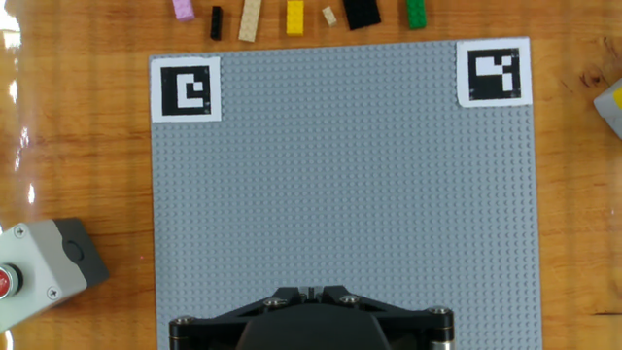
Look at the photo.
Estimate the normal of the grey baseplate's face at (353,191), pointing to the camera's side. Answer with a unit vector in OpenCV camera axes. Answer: (-0.06, -0.03, -1.00)
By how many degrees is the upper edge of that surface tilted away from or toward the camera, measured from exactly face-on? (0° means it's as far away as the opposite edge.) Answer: 0 deg
